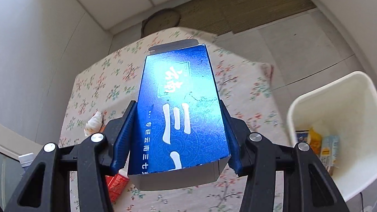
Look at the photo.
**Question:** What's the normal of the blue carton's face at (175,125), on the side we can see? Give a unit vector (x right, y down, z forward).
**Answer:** (-0.10, -0.58, -0.81)

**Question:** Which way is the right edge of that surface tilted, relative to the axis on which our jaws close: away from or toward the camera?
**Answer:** toward the camera

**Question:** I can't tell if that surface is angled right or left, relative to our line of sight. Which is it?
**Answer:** left

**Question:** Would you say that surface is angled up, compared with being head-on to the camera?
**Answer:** yes

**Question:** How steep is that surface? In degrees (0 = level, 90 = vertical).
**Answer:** 20°

